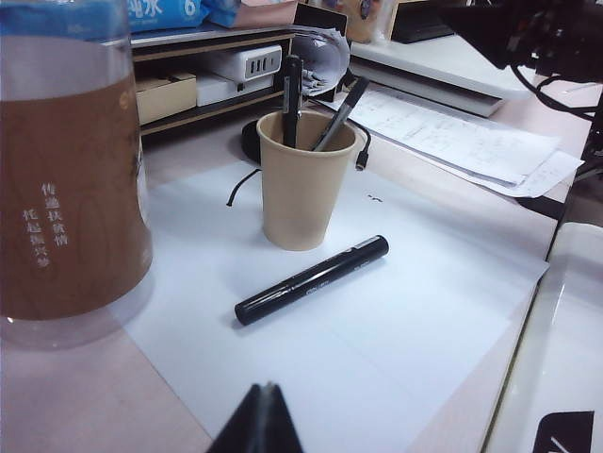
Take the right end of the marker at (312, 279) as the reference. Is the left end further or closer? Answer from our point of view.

closer

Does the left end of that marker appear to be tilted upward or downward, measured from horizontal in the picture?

down

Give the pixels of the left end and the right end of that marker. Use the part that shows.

(236, 317) and (387, 243)

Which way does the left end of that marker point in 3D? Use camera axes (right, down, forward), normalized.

(-0.78, 0.30, -0.56)

